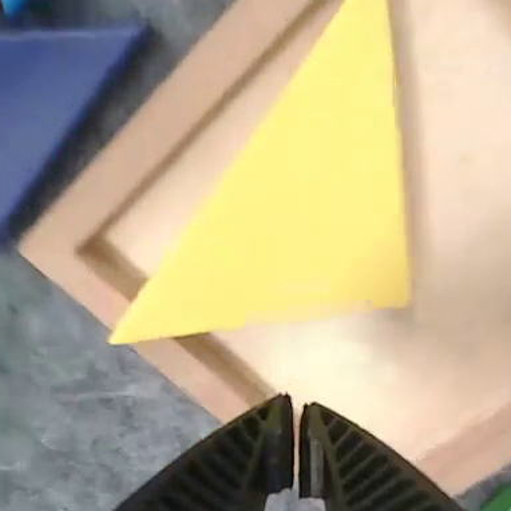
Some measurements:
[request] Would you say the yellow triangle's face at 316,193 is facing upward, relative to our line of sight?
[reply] Nope.
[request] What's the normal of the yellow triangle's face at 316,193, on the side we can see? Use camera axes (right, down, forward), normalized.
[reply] [0.00, 0.28, -0.96]
